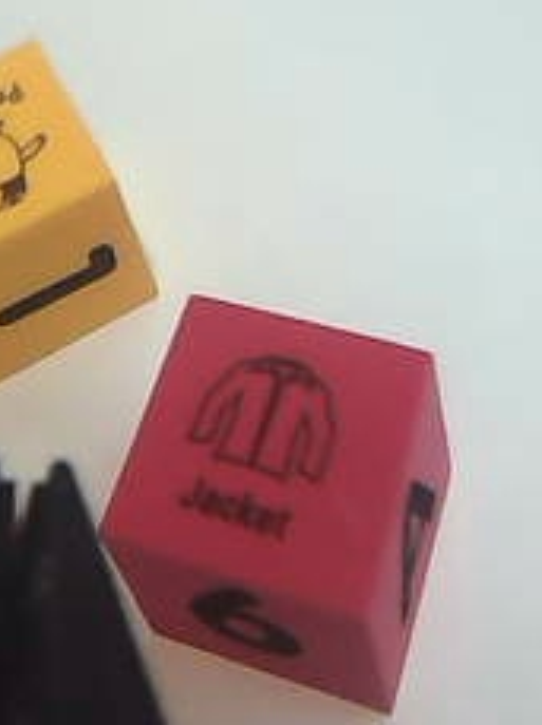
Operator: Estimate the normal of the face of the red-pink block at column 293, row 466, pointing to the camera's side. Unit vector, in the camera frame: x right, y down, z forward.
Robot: (-0.13, -0.48, -0.87)
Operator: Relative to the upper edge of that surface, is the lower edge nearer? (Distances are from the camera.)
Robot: Yes.
